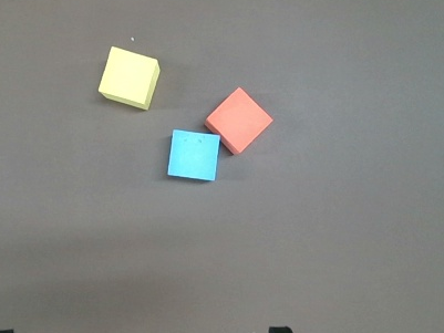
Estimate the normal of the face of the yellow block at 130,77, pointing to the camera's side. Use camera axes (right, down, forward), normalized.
x=0.08, y=-0.01, z=-1.00

